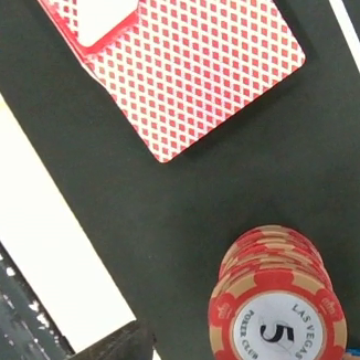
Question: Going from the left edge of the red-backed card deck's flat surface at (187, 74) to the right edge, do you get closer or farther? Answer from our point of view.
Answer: Closer.

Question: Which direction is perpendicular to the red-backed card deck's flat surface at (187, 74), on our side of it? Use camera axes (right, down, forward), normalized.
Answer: [-0.22, 0.13, -0.97]

